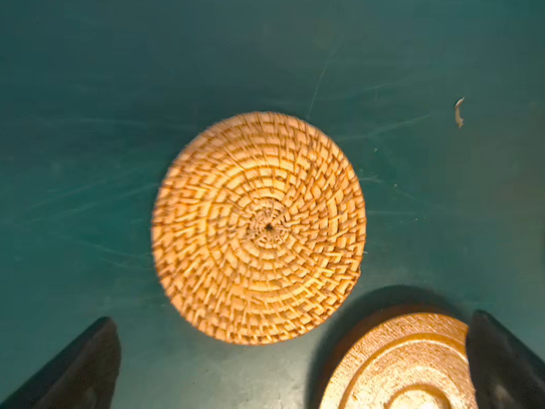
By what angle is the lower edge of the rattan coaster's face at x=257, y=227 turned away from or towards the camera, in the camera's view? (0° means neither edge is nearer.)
12° away
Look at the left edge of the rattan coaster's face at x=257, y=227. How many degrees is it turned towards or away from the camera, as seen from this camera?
5° towards
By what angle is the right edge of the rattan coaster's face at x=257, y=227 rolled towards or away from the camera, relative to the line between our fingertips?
10° away
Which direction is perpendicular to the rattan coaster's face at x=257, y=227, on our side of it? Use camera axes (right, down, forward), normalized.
(0.12, 0.16, -0.98)
